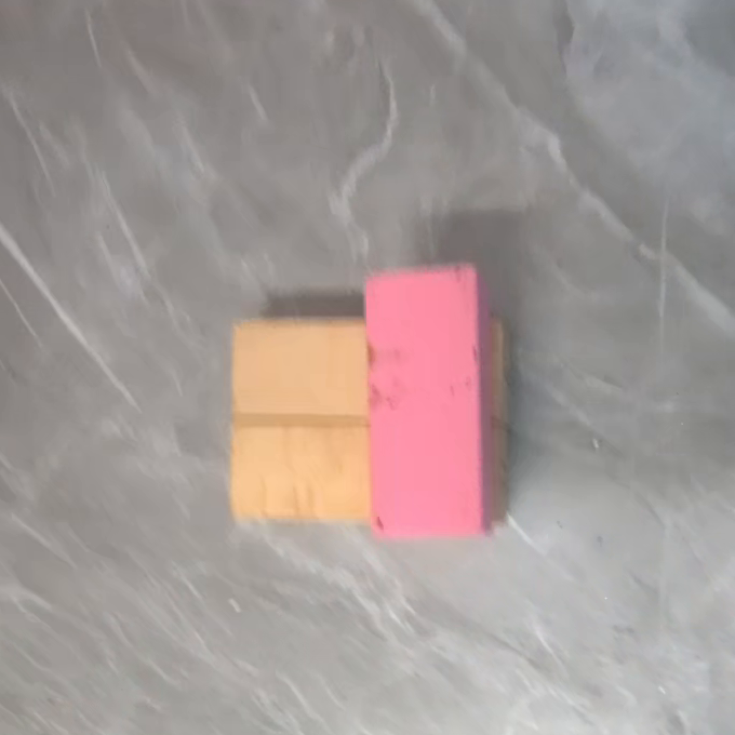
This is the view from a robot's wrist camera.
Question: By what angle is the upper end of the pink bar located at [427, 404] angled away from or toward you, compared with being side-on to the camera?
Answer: 8 degrees away

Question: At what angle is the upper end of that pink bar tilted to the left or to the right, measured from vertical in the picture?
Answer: 0 degrees

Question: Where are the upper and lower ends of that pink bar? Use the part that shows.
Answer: [427, 264] and [426, 537]

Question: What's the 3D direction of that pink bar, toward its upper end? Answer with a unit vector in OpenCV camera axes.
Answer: [0.02, -0.98, 0.17]

